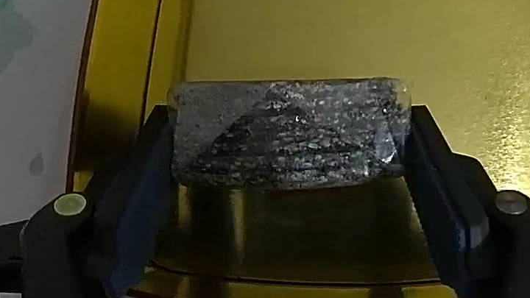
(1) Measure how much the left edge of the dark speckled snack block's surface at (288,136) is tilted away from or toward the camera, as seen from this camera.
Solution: Away from the camera by 2°
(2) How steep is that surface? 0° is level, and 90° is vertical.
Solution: 2°
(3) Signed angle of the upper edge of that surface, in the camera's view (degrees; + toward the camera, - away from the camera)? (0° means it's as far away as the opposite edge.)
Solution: -5
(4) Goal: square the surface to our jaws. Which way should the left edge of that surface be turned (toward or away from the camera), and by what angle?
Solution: Turn it toward the camera by 3°
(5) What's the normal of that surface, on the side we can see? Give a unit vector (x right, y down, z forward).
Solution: x=-0.09, y=-0.07, z=-0.99
